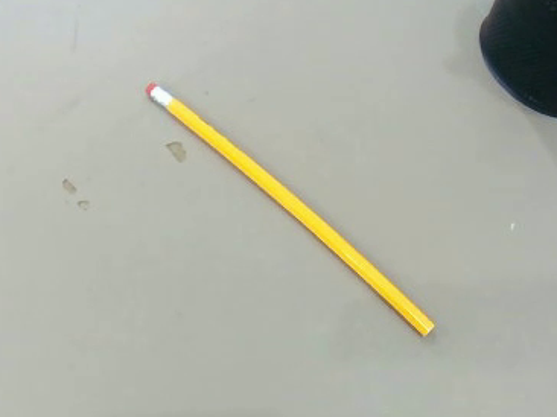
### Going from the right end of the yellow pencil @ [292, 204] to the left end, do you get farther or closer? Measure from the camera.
Farther

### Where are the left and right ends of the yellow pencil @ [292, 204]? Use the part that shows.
[147, 86] and [429, 331]

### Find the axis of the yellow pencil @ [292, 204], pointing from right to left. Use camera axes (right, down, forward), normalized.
[-0.72, -0.64, 0.27]

